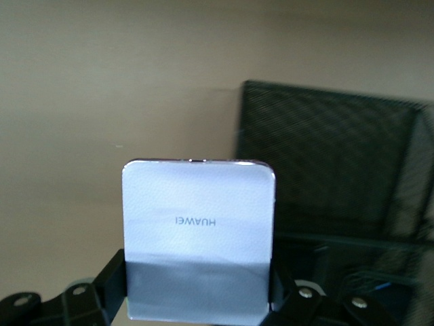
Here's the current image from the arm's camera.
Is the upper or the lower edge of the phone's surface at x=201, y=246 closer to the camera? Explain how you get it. Normal (right, down, forward): x=-0.08, y=0.07, z=-0.99
Result: The upper edge
